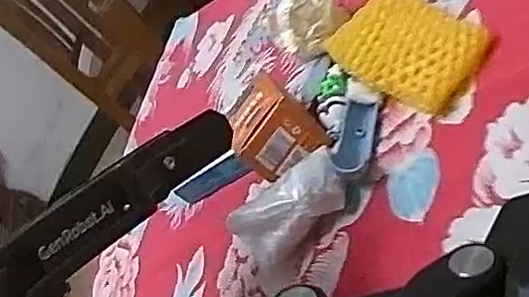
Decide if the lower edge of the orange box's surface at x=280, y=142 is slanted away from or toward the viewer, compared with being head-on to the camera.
Away from the viewer
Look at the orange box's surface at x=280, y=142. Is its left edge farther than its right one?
No
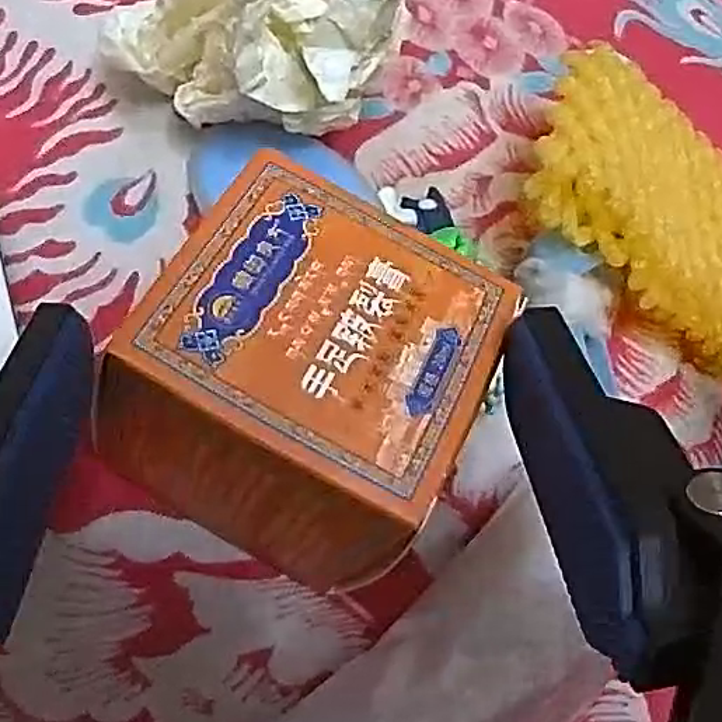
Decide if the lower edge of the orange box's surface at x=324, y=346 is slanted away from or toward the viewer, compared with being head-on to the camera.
Toward the viewer
